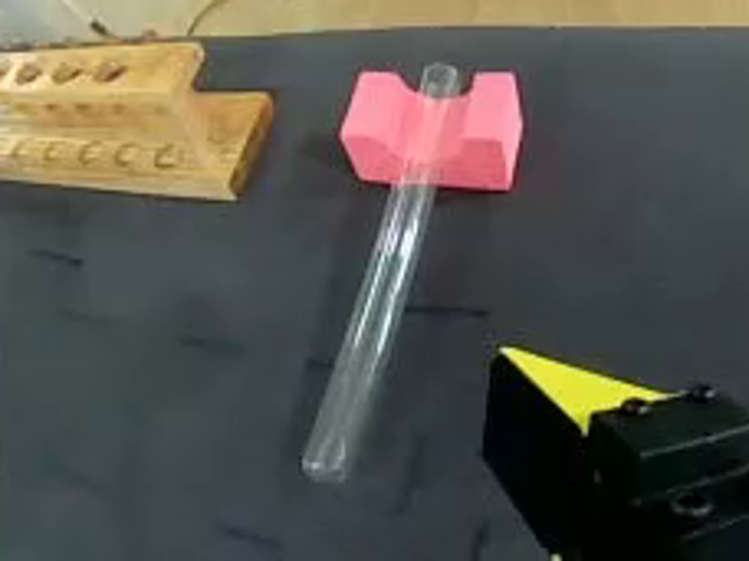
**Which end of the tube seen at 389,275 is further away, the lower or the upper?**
Upper

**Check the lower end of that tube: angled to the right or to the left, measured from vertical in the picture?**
Left

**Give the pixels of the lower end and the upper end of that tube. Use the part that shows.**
321,481 and 446,65

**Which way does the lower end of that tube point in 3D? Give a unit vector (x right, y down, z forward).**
x=-0.27, y=0.91, z=-0.32

